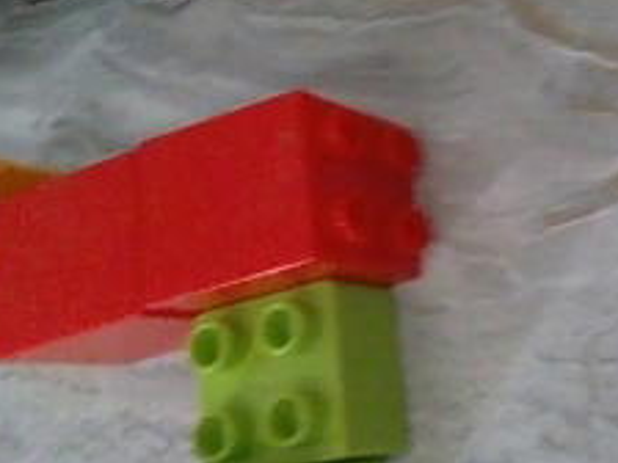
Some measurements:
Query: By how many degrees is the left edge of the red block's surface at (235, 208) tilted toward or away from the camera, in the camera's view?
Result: 43 deg away
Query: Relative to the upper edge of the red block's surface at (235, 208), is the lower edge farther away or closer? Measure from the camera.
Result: Closer
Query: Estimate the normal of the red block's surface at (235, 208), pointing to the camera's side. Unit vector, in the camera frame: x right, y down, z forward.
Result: (-0.63, -0.13, -0.76)
